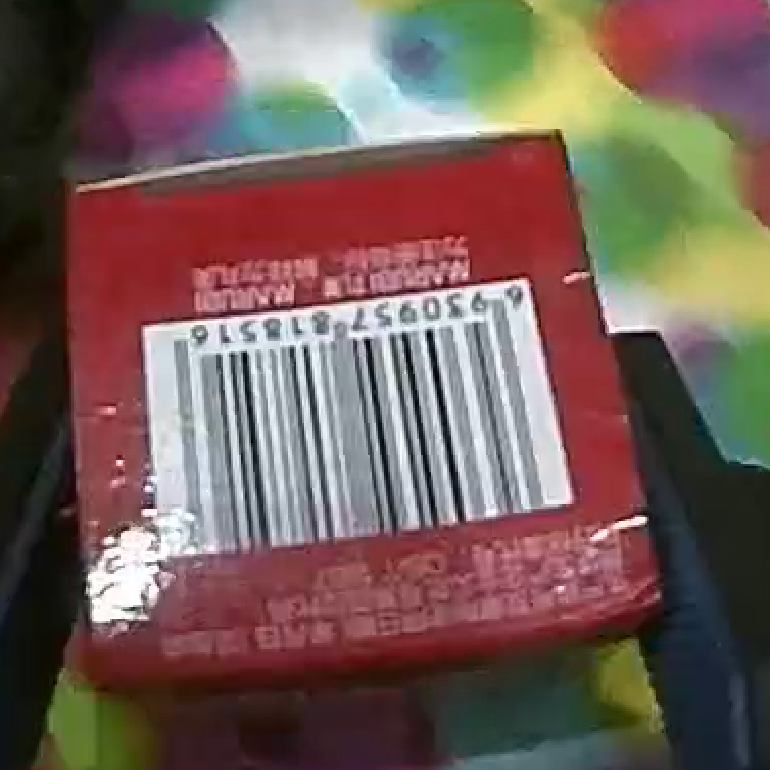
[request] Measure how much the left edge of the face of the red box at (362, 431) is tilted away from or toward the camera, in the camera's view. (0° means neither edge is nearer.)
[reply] 1° away
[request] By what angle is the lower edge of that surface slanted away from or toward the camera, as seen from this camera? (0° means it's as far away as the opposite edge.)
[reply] 16° toward
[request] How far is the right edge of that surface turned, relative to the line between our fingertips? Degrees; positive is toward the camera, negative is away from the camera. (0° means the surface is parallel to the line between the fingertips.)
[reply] 1
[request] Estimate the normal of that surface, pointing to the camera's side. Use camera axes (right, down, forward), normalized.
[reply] (0.00, -0.31, -0.95)
